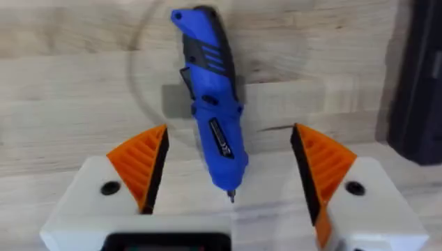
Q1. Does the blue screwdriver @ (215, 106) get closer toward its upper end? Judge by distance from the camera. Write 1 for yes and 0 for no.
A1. 1

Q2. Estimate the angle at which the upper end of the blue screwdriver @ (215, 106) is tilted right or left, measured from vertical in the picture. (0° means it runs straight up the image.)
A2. 10° left

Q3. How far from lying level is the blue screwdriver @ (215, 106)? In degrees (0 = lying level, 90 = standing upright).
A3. 4°

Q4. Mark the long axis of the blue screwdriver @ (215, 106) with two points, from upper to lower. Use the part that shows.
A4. (197, 6) and (233, 202)

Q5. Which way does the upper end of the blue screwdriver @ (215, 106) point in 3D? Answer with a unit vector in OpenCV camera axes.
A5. x=-0.17, y=-0.95, z=-0.28

